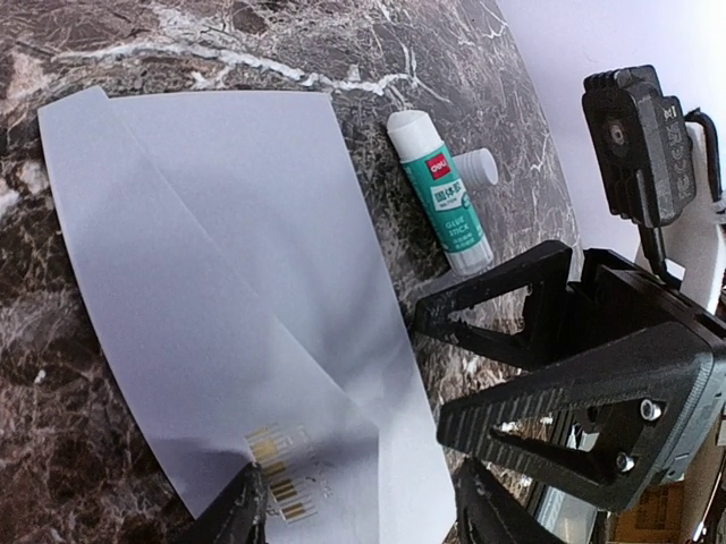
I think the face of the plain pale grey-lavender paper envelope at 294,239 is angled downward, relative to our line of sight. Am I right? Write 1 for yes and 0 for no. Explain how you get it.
Normal (right, down, forward): [0.75, -0.14, -0.65]
Result: 0

